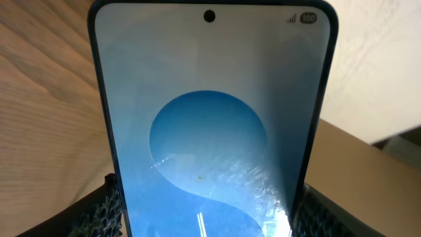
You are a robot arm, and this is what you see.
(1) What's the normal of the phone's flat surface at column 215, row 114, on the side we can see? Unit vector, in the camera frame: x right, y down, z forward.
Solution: (-0.06, 0.35, -0.93)
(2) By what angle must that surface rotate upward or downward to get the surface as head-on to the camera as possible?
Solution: Turn it up by 20°
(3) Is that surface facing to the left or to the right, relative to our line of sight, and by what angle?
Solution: Left by 3°
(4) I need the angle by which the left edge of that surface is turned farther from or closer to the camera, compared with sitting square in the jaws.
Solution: Farther by 3°
